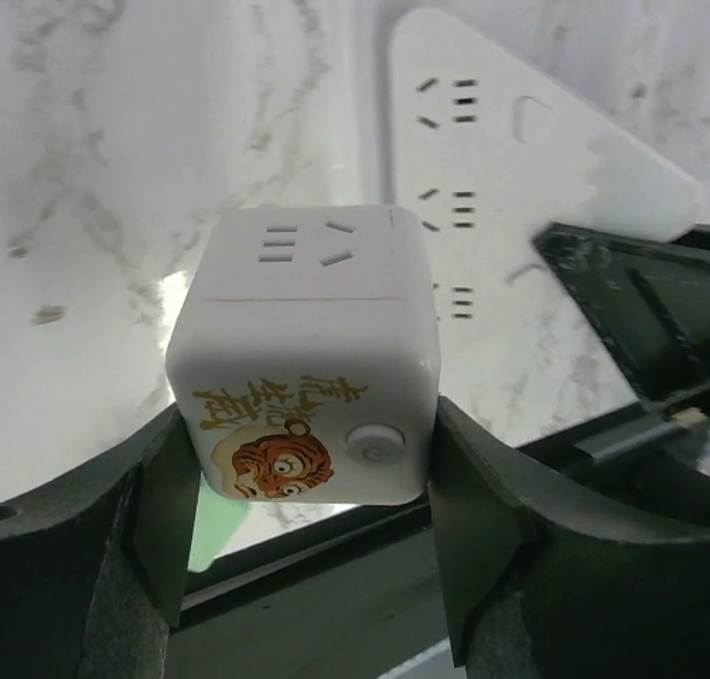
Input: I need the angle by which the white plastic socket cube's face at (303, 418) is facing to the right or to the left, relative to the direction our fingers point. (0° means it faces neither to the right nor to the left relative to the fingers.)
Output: to the left by 3°
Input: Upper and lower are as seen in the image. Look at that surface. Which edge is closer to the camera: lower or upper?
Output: the upper edge
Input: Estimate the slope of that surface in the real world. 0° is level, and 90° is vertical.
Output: 37°
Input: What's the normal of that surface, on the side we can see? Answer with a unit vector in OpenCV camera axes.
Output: [0.00, 0.63, -0.78]
